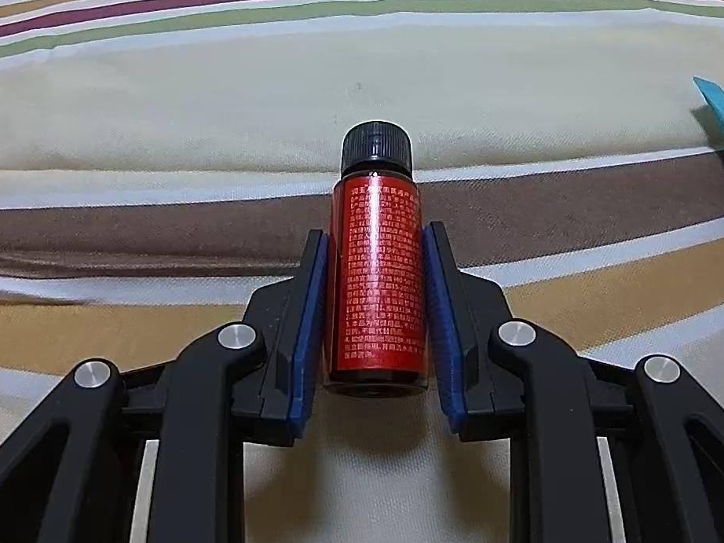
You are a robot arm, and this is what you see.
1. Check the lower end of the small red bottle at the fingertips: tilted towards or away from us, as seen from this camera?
towards us
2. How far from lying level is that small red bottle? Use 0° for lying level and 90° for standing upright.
1°
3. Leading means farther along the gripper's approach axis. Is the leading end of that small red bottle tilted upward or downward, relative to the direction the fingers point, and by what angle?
33° upward
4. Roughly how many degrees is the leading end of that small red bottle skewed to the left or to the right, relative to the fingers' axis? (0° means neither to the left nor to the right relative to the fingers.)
2° to the right
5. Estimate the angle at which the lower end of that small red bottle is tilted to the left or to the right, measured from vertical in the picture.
2° to the left
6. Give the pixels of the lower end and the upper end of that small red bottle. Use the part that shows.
(x=370, y=392) and (x=378, y=121)
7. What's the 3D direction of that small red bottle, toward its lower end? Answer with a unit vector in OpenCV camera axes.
x=-0.04, y=0.91, z=-0.42
